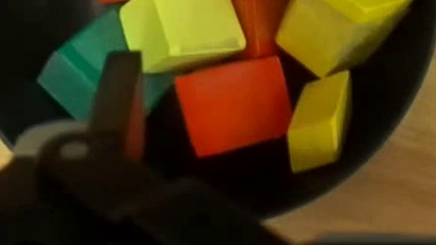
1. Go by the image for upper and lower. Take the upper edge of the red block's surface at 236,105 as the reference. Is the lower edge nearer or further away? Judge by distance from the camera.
further away
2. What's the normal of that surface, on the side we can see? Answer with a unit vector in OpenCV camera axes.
x=0.07, y=0.26, z=-0.96
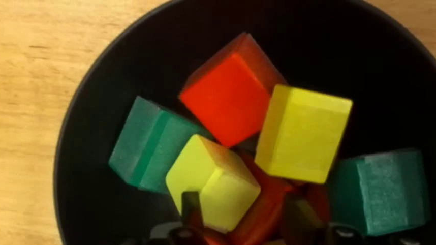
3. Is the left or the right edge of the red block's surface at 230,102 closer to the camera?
right
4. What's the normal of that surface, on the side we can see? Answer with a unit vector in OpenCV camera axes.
x=-0.16, y=0.42, z=-0.89
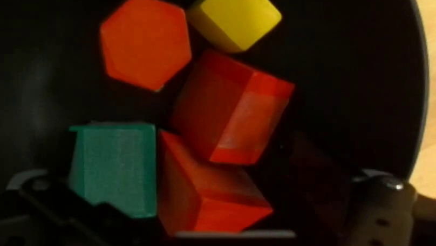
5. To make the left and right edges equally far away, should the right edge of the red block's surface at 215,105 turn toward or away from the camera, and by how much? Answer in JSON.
{"turn": "away", "degrees": 51}
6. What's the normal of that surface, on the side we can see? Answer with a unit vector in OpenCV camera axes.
x=-0.74, y=-0.25, z=-0.63
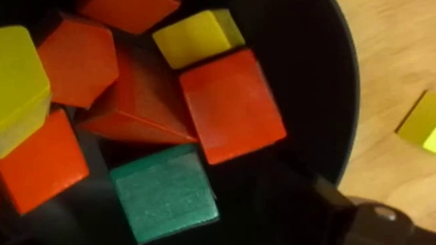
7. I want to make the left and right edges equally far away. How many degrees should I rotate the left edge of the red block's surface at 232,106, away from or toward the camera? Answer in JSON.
{"turn": "away", "degrees": 6}
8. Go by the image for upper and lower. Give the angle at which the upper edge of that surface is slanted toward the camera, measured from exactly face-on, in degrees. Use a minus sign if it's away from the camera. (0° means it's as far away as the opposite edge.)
3
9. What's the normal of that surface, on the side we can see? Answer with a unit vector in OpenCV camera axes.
x=0.09, y=0.09, z=-0.99
